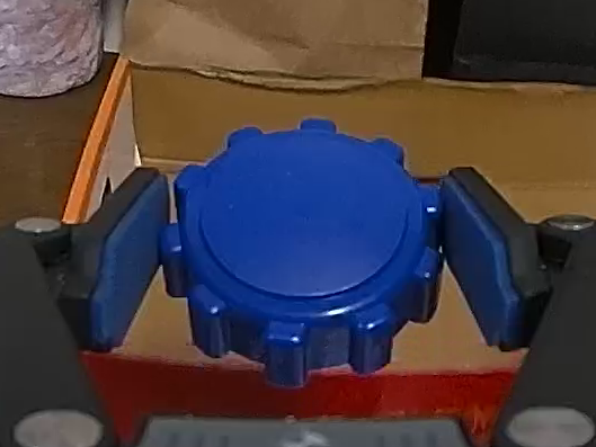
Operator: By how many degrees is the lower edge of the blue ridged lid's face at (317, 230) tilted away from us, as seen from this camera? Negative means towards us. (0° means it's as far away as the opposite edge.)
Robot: -35
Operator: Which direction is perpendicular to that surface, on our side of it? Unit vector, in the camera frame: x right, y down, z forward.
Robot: [-0.01, -0.58, -0.82]
